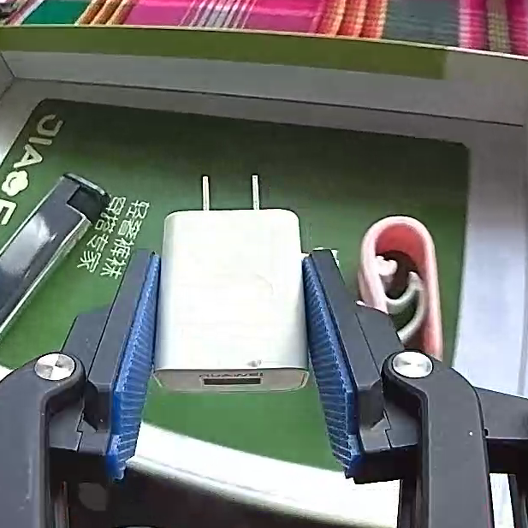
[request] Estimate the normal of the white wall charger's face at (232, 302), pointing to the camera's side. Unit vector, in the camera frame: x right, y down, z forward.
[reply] x=0.04, y=-0.39, z=-0.92
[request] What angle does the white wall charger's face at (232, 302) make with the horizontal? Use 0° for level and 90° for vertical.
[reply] 9 degrees
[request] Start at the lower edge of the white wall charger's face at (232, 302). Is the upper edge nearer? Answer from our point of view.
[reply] no
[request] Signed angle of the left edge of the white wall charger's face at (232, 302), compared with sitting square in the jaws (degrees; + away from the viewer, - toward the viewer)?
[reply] 1
